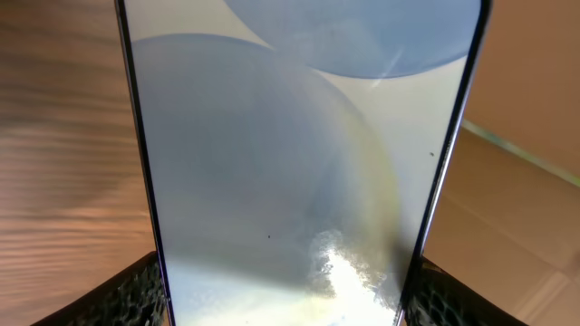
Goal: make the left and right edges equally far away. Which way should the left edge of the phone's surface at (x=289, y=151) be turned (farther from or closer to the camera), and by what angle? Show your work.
Normal (right, down, forward): (-0.03, 0.37, -0.93)
Result: turn it 2 degrees closer to the camera

